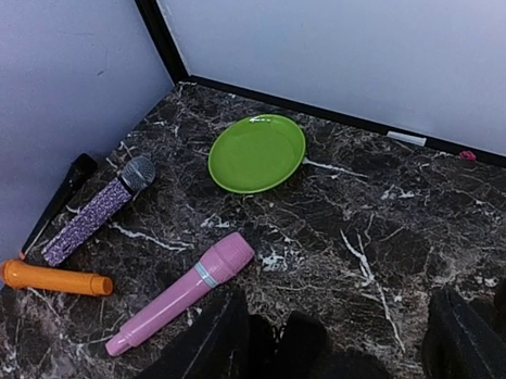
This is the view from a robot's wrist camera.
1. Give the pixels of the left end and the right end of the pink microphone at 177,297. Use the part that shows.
108,352 and 246,241
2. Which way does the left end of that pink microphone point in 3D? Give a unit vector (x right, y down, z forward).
(-0.77, 0.63, -0.07)
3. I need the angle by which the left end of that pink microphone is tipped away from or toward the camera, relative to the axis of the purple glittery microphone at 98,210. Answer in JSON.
{"direction": "away", "degrees": 4}
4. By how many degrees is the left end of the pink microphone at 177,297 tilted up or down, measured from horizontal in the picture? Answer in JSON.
{"direction": "down", "degrees": 39}
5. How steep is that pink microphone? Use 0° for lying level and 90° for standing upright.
4 deg
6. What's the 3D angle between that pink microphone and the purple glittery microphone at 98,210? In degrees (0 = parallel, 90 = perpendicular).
6 deg
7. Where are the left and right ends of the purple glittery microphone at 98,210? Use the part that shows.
46,261 and 151,162
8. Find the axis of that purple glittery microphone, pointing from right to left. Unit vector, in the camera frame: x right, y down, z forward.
(-0.72, 0.68, -0.15)
